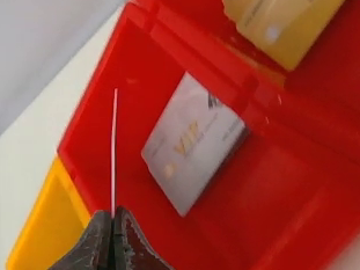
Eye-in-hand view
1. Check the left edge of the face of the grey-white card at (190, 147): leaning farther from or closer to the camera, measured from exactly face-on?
farther
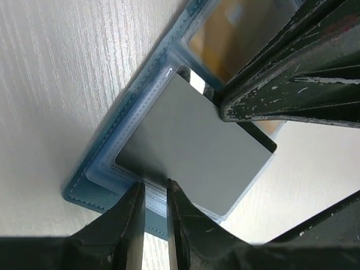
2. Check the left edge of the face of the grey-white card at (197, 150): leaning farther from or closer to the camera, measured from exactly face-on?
closer
